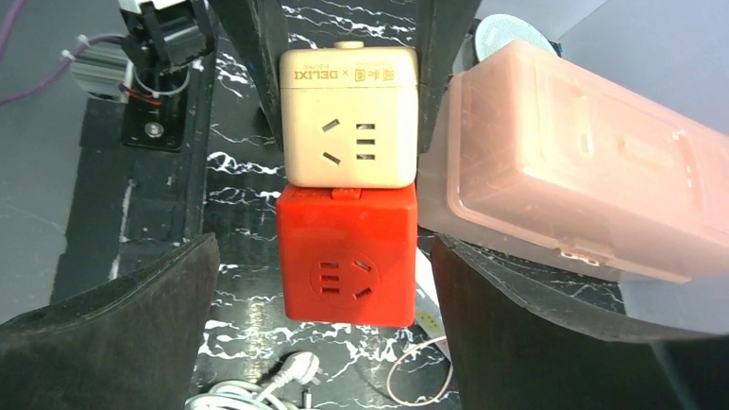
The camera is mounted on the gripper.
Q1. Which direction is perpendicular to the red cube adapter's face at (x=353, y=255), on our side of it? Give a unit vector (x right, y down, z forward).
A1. (-0.07, 0.33, -0.94)

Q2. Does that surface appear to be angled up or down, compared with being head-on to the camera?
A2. down

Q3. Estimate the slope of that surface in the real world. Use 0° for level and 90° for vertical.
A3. 47 degrees

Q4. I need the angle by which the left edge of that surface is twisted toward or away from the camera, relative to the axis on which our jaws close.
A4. away from the camera by 9 degrees

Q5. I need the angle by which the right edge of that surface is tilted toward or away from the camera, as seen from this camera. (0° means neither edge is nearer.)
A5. toward the camera by 6 degrees

